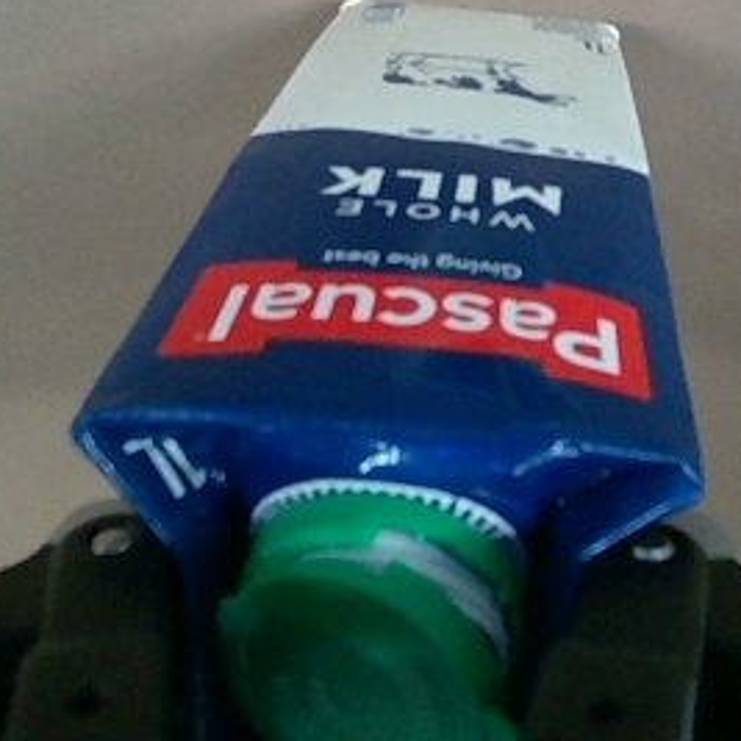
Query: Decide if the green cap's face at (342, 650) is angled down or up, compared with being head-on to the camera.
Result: down
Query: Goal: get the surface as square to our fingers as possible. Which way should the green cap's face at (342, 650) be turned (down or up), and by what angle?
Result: turn it up by 5°
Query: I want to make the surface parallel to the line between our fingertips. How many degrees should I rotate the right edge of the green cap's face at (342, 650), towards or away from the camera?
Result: turn it away from the camera by 10°
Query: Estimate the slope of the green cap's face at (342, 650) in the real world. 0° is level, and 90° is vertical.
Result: 13°
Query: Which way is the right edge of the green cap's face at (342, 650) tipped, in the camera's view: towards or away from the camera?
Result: towards the camera
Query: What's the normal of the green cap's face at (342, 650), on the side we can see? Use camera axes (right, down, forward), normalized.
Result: [-0.27, 0.42, -0.87]
